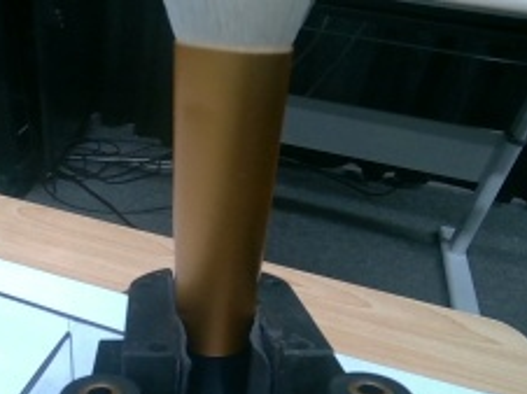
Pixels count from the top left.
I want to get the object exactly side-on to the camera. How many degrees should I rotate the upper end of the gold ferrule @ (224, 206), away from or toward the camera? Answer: turn it away from the camera by 25 degrees
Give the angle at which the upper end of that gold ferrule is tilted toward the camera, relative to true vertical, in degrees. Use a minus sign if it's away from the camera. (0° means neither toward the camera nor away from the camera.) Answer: -6
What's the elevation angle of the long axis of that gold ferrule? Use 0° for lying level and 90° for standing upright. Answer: 81 degrees
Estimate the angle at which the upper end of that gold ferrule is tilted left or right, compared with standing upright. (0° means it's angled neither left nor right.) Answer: left by 6 degrees
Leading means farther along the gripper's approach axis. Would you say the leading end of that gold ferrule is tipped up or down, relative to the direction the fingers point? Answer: down
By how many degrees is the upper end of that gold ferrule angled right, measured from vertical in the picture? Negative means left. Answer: 4
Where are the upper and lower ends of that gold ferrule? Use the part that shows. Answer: (236, 44) and (212, 356)
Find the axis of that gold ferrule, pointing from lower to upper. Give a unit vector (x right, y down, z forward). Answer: [0.10, -0.92, -0.37]
